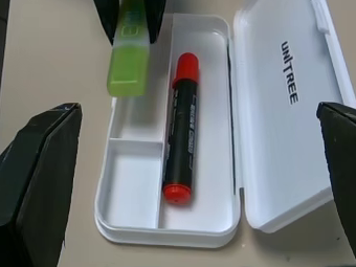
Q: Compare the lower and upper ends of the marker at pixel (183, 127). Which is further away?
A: Upper
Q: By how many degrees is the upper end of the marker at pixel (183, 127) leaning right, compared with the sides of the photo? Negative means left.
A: 5
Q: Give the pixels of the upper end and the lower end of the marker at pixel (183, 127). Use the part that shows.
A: (189, 52) and (176, 204)
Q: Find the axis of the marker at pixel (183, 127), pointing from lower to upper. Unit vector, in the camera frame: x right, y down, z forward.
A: (0.07, -0.81, 0.58)
